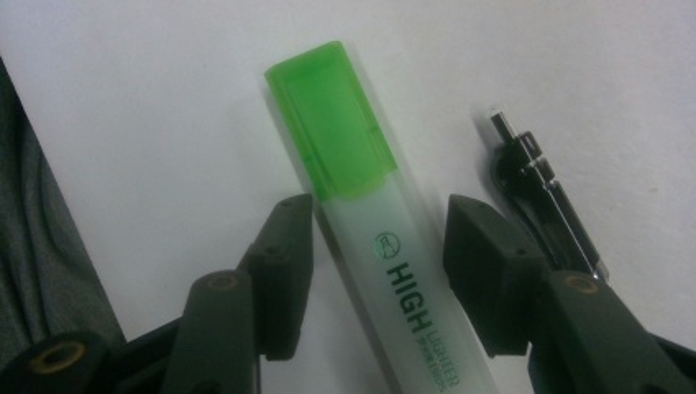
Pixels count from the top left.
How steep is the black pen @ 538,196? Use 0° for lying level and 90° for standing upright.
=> 4 degrees.
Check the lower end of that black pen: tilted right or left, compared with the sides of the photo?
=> Right.
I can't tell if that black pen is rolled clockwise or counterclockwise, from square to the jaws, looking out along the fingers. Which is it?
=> Counterclockwise.
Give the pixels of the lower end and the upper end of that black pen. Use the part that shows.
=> 588,286 and 492,116
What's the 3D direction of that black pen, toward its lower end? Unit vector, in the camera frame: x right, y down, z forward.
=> (0.48, 0.88, -0.04)
